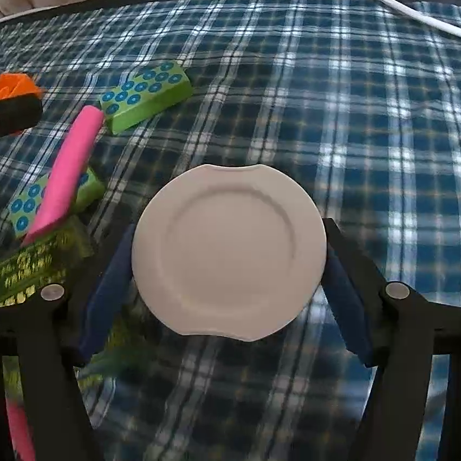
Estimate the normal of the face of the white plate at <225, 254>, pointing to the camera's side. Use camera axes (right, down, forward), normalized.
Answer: [-0.09, -0.35, -0.93]
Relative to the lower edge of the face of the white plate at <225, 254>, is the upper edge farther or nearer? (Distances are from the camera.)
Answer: Farther.
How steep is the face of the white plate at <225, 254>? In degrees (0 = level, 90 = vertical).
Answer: 6°.
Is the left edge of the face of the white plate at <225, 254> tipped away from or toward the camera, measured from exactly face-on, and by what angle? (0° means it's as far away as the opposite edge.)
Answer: Away from the camera by 6°.
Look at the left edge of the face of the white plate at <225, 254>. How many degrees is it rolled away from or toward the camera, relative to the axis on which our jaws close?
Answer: Away from the camera by 6°.
